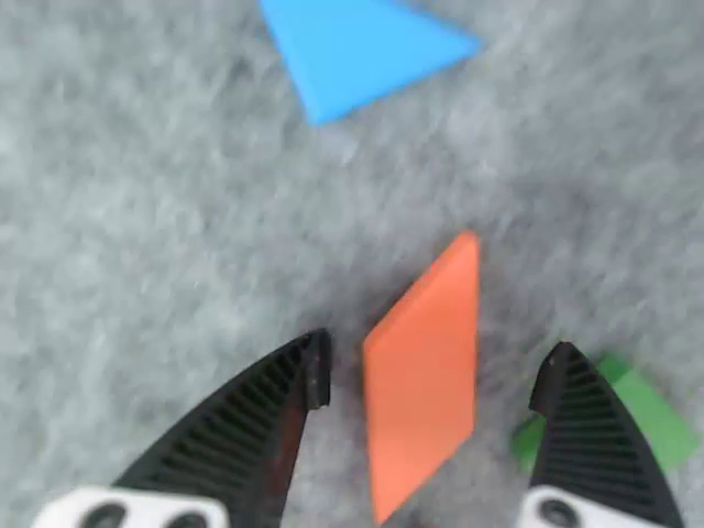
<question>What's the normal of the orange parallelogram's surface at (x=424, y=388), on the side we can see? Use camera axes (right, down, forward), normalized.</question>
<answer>x=0.10, y=0.32, z=-0.94</answer>
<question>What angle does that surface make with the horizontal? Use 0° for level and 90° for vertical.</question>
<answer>1°</answer>
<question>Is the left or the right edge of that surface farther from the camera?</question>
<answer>The right edge</answer>
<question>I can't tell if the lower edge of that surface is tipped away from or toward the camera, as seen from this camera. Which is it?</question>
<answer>Away</answer>
